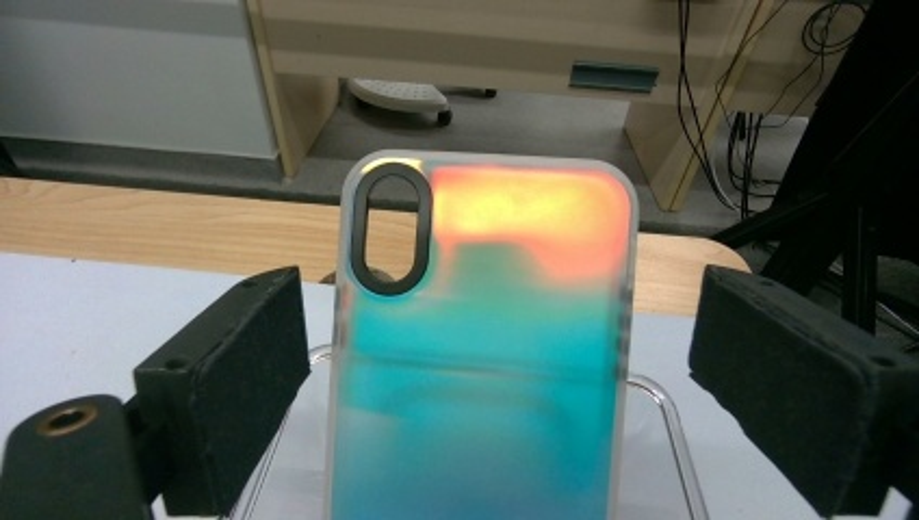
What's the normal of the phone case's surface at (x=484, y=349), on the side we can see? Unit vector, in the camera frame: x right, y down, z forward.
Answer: [0.02, -0.01, -1.00]
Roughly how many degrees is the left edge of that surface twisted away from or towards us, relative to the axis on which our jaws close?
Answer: Towards by 1 degree.
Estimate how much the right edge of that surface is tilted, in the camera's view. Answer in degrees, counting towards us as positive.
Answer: -4
